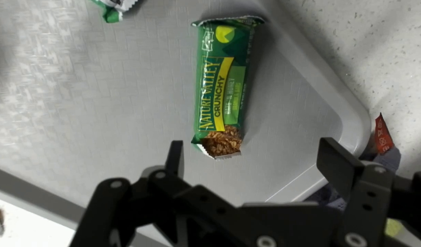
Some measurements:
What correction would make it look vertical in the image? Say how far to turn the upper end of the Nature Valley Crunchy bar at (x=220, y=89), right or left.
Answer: Turn it left by 4°.
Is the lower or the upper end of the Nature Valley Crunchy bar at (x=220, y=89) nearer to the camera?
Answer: The upper end.
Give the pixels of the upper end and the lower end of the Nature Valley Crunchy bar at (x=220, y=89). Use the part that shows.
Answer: (x=225, y=14) and (x=216, y=158)
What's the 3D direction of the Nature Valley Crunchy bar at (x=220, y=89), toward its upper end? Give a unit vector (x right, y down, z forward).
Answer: x=0.04, y=-0.87, z=-0.50
